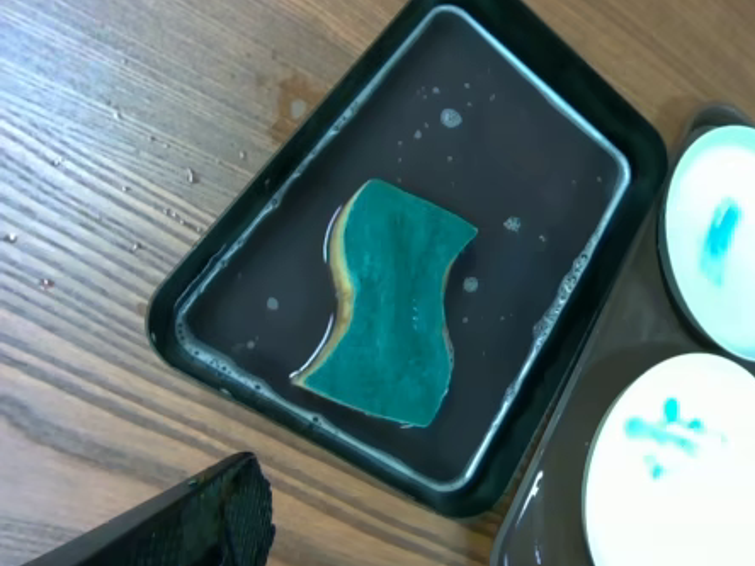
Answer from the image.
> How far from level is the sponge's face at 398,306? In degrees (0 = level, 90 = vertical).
3 degrees.
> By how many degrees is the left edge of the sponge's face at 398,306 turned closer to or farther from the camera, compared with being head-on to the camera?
16 degrees closer to the camera.
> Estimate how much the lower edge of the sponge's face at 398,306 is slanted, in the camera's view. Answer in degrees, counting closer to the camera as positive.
5
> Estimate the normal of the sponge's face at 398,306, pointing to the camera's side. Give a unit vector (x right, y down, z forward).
[0.25, -0.12, -0.96]
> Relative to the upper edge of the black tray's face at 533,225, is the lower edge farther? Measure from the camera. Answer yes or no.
No.
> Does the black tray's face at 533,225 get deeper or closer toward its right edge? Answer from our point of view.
Deeper.
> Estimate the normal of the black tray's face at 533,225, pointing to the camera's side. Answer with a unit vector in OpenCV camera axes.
[0.20, -0.12, -0.97]
